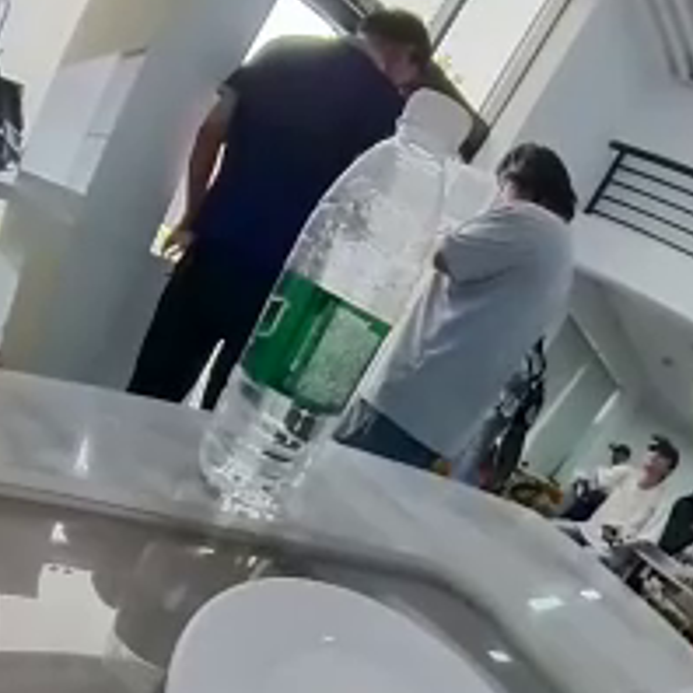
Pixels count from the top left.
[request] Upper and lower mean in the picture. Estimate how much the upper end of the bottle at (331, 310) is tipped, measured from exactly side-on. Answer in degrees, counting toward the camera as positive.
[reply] -5
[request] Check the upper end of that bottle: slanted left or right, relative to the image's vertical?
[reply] Right
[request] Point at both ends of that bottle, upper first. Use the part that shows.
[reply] (453, 102) and (226, 501)
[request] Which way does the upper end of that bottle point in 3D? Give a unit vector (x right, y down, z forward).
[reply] (0.50, -0.87, 0.03)
